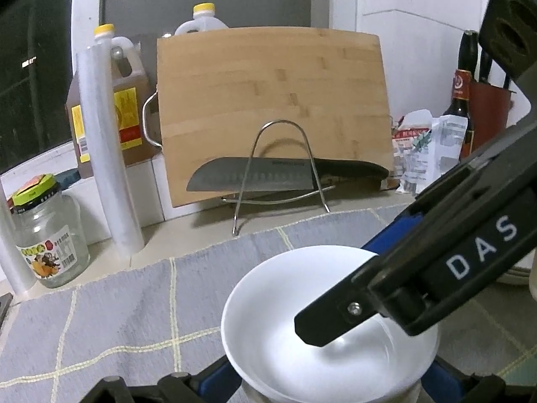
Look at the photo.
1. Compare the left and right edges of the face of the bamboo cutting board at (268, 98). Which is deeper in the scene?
The right edge
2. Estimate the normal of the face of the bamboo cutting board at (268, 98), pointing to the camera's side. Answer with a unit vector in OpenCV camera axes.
(0.24, 0.05, -0.97)
